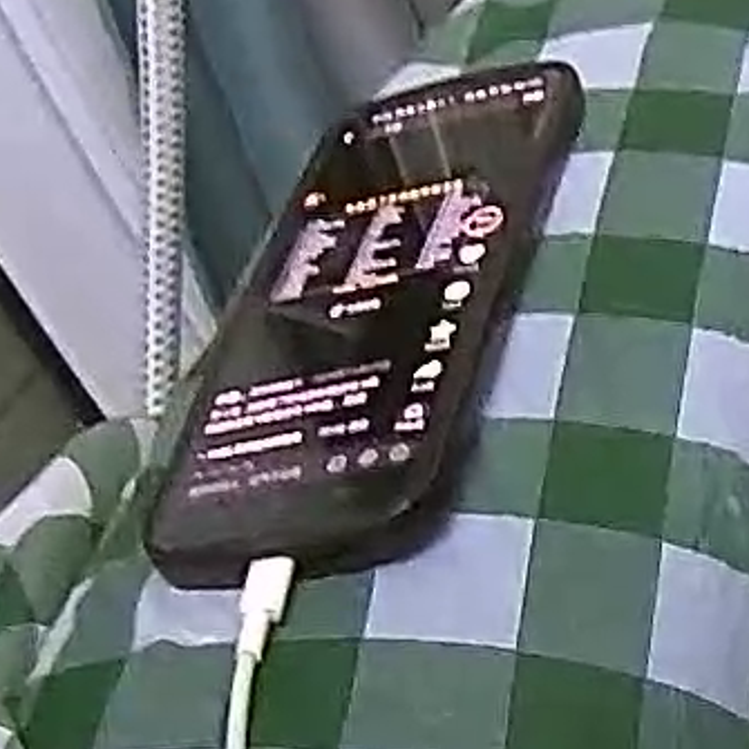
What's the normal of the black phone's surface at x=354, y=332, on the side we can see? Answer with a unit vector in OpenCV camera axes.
x=-0.39, y=-0.71, z=-0.58

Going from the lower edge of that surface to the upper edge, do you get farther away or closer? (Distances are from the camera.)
farther away

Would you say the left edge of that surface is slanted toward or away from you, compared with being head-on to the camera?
away

